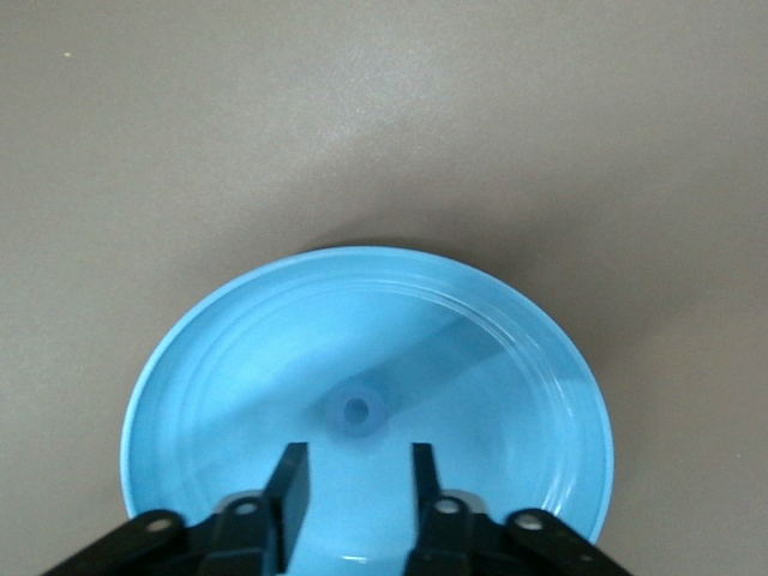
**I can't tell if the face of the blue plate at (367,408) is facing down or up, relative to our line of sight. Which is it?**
Down

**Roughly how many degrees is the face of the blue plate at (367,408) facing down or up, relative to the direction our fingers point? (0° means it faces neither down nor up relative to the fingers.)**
9° down

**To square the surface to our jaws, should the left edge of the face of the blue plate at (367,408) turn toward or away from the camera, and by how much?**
Turn it 1° toward the camera

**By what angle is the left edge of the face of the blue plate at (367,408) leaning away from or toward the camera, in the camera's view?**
3° away from the camera

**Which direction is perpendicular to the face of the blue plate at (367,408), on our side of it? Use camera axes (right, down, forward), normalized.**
(-0.02, 0.22, -0.97)

